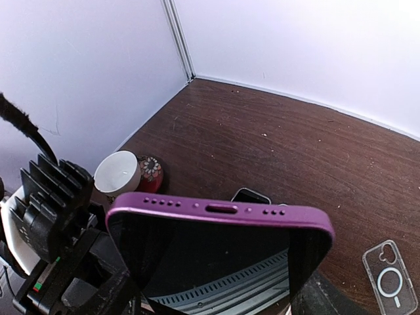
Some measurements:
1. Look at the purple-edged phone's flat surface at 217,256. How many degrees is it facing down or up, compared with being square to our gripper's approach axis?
8 degrees down
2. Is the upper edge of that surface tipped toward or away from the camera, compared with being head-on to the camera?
Toward
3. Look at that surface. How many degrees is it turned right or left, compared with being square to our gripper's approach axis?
3 degrees left
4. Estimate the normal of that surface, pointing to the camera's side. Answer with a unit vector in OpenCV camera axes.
(-0.06, 0.52, -0.85)
